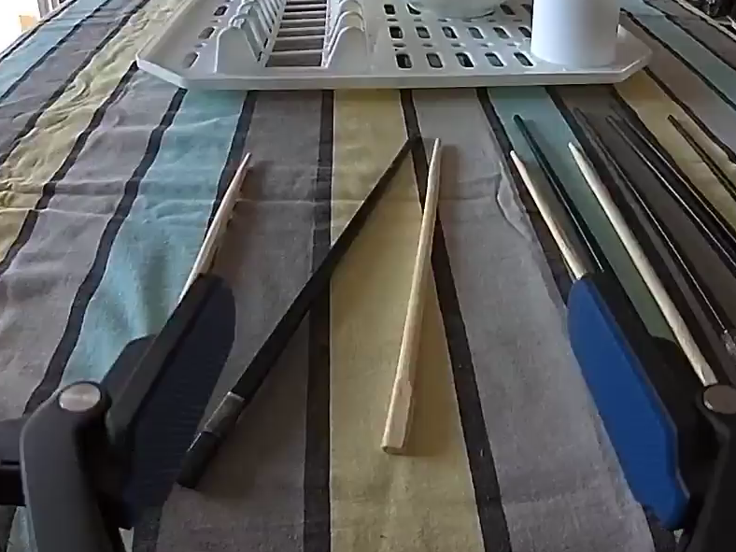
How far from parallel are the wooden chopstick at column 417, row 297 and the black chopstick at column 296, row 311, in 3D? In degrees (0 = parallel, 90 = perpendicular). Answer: 12 degrees
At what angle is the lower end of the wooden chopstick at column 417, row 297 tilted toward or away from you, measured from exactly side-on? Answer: toward by 48 degrees
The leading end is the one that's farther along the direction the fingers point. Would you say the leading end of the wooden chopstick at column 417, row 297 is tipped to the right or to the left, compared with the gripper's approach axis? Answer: right
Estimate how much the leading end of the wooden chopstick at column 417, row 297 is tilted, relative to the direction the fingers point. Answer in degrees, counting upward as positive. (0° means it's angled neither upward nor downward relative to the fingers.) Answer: 14
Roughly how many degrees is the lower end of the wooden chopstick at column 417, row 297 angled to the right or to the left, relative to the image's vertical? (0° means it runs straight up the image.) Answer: left by 8 degrees
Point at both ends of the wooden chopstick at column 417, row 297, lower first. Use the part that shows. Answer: column 392, row 453 and column 439, row 139
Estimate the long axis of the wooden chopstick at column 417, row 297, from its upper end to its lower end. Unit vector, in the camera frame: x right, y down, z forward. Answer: [-0.17, 0.69, -0.71]
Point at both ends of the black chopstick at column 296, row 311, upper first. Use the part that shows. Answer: column 415, row 135 and column 178, row 483
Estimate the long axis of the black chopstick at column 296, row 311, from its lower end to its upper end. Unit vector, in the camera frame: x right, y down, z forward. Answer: [0.37, -0.65, 0.67]
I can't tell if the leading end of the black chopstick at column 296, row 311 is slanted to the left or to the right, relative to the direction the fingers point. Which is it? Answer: right
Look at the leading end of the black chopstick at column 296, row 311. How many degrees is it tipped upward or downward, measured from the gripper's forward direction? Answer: up by 14 degrees
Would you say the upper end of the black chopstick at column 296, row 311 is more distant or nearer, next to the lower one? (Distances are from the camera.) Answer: more distant
